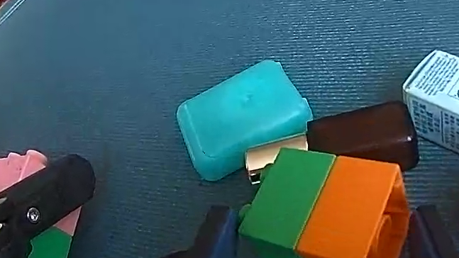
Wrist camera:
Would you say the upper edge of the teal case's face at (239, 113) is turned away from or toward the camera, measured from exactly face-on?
Away
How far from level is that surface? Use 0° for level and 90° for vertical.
2 deg
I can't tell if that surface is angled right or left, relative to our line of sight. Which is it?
Left
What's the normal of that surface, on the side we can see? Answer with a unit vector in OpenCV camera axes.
[-0.35, -0.62, -0.70]
